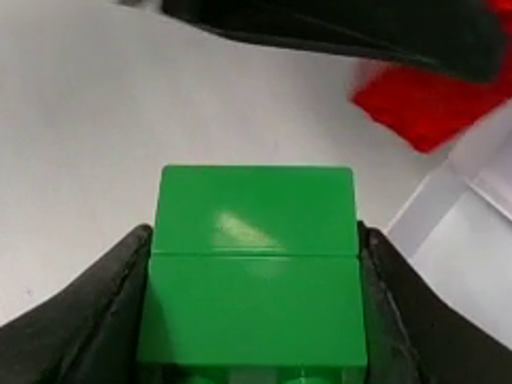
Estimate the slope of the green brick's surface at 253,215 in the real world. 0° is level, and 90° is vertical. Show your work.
Normal (right, down, forward): (-0.03, -0.62, -0.78)
Up: (-0.54, -0.14, -0.83)
Result: 41 deg.
